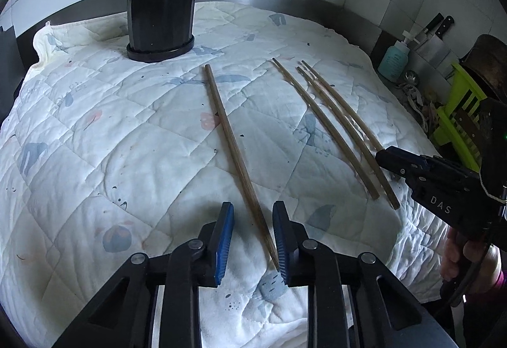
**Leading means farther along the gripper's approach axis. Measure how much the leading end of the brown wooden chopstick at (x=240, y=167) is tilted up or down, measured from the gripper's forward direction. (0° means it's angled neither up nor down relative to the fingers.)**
up by 42 degrees

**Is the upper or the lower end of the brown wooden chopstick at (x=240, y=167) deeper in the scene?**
upper

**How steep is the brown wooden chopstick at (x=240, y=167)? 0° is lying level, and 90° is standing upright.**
0 degrees

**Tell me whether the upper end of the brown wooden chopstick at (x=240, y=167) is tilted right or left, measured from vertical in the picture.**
left

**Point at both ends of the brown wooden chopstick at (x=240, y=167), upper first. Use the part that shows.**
(x=206, y=64) and (x=278, y=269)

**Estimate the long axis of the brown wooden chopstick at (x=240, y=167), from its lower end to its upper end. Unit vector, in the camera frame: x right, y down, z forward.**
[-0.33, -0.84, 0.43]

